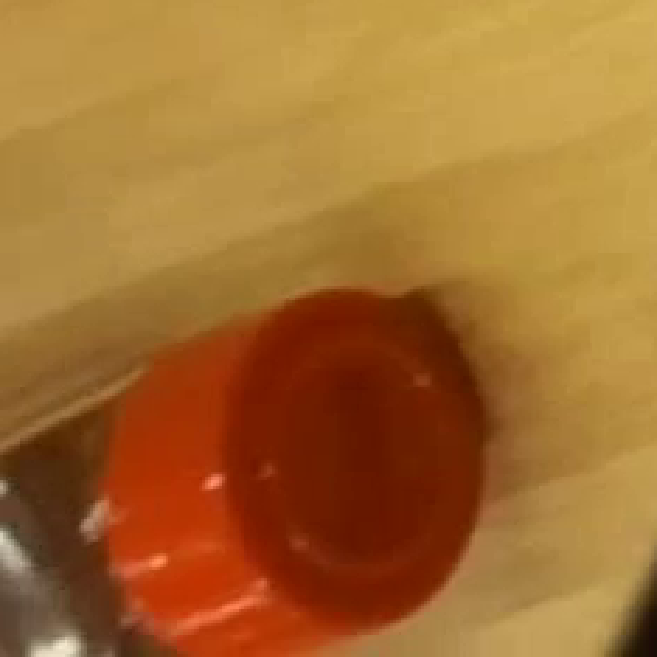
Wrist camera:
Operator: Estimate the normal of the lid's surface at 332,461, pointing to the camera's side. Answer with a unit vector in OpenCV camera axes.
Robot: [0.67, -0.25, -0.70]
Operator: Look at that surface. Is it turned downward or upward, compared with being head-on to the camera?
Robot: up
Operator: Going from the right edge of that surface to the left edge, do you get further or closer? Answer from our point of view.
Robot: closer
